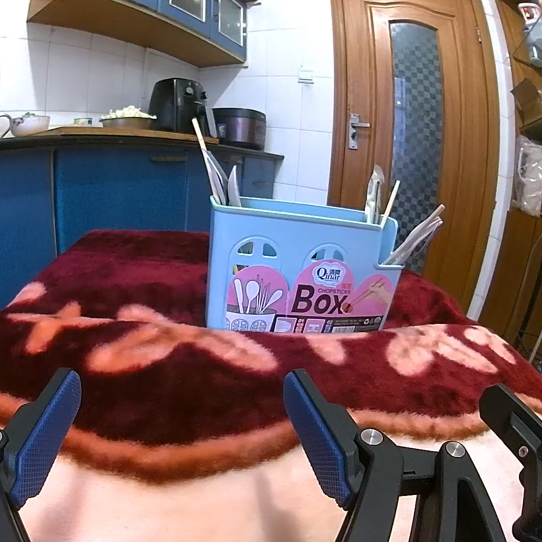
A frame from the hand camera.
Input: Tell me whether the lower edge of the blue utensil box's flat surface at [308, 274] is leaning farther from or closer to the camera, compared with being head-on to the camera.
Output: Farther.
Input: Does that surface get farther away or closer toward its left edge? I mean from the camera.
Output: Closer.
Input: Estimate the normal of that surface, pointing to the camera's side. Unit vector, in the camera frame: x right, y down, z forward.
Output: (0.22, 0.37, -0.90)
